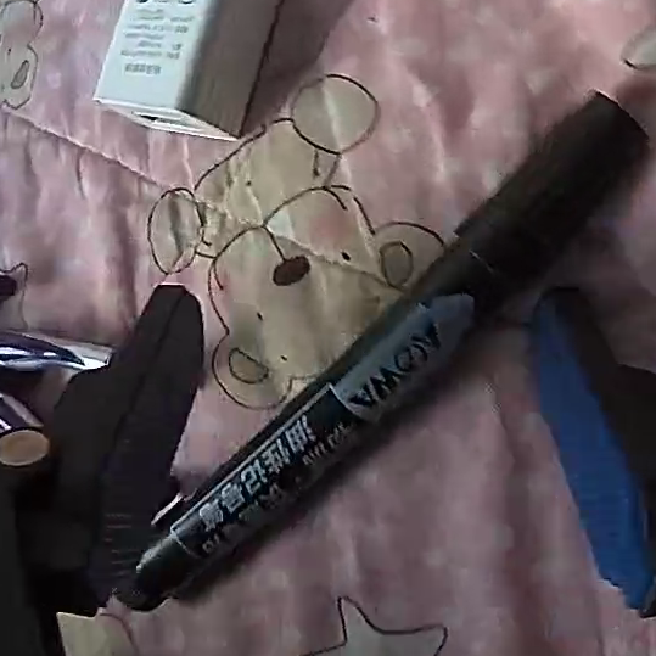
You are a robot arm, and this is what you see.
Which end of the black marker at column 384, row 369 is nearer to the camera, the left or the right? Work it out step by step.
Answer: Ends: right column 628, row 111; left column 119, row 601
Axis, left to right (right, down, forward): x=0.68, y=-0.69, z=-0.27
Result: The right end
